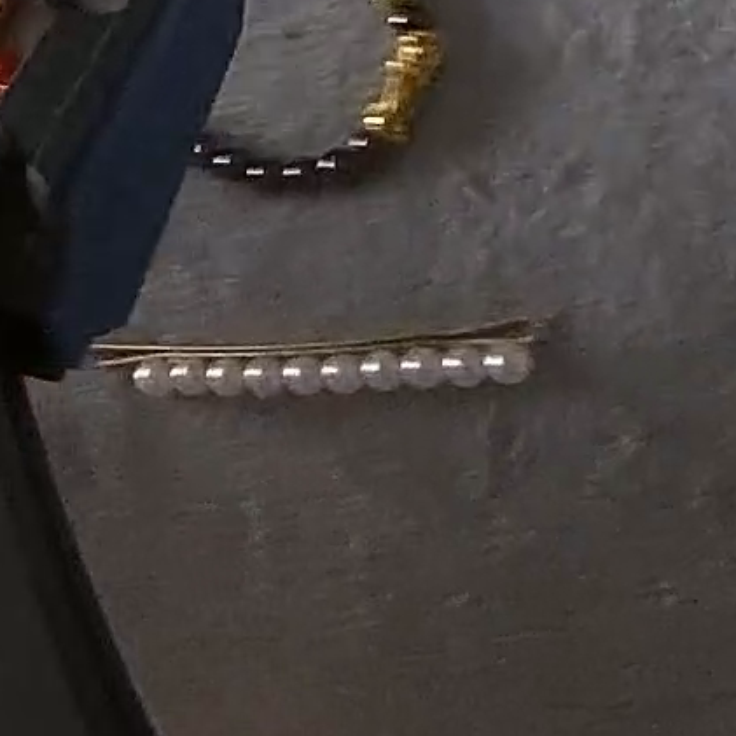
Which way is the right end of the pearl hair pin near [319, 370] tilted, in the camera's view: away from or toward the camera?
toward the camera
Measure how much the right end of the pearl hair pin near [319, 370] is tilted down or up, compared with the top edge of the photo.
3 degrees up
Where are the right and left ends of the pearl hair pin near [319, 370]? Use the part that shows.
[542, 350] and [96, 371]
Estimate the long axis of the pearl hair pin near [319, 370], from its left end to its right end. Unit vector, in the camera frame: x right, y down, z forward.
(0.95, -0.09, -0.29)
